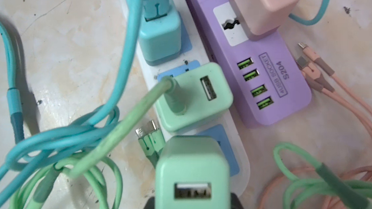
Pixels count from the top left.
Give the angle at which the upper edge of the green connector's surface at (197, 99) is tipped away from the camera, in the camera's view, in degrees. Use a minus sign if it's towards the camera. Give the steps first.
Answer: Normal (right, down, forward): x=-0.03, y=-0.10, z=-0.99
Result: 7
